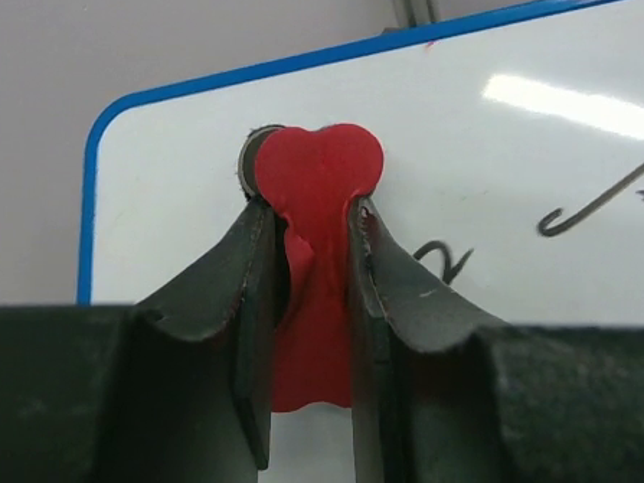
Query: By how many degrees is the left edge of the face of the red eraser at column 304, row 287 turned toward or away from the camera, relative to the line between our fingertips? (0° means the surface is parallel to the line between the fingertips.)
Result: Toward by 1°
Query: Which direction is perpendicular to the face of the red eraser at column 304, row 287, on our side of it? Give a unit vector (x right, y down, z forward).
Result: (0.02, -0.01, -1.00)
